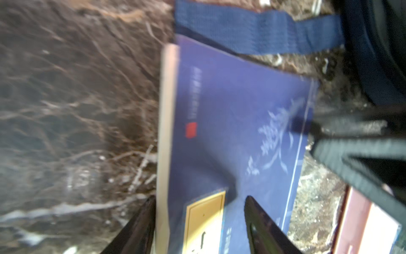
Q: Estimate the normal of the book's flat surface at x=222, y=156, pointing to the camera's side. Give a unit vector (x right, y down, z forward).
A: [0.41, 0.15, -0.90]
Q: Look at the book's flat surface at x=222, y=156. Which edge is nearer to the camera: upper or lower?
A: Upper
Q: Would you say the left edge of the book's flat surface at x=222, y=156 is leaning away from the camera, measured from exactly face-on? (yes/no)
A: No
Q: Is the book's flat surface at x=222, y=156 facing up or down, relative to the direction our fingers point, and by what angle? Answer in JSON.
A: {"direction": "up", "degrees": 19}
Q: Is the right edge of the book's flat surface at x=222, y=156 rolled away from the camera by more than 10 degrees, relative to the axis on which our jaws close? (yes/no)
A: Yes
